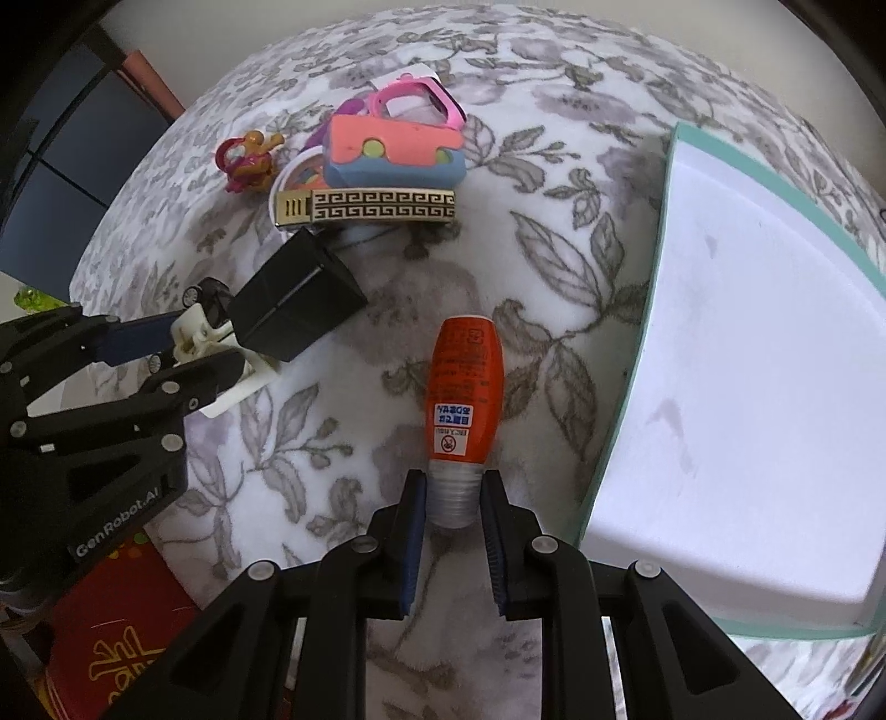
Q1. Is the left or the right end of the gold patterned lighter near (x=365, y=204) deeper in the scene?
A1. the right end

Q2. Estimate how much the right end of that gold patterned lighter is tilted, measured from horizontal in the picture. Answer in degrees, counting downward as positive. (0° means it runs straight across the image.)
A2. -1

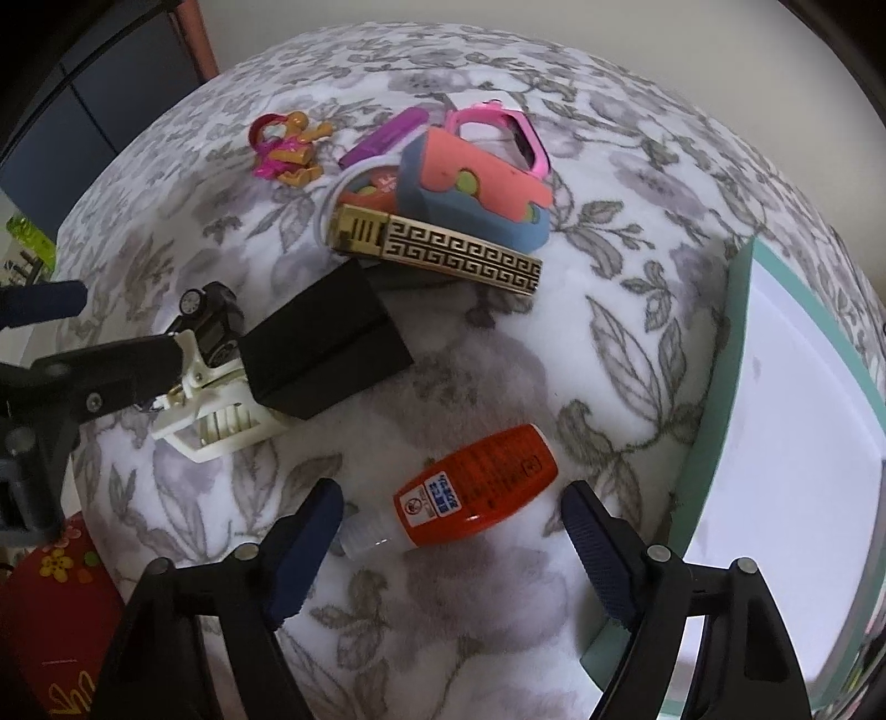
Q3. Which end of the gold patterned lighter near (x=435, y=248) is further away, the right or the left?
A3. the right end

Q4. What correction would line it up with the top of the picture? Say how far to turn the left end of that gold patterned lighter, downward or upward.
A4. turn it 14° downward

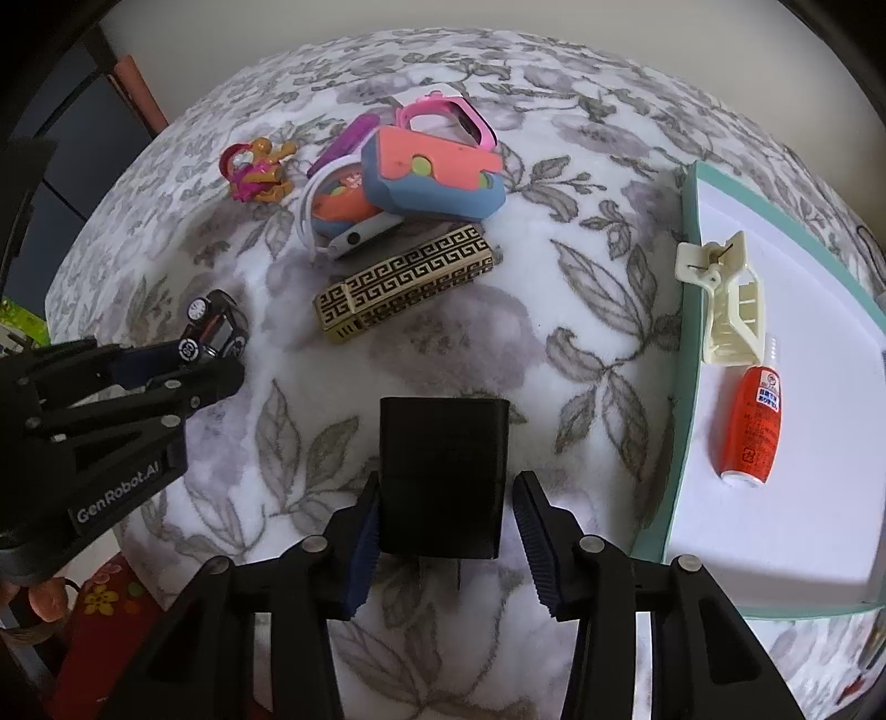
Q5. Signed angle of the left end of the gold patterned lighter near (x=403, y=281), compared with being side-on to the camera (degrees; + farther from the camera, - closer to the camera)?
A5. -4

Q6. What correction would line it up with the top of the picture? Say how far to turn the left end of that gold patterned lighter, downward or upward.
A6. turn it 27° upward

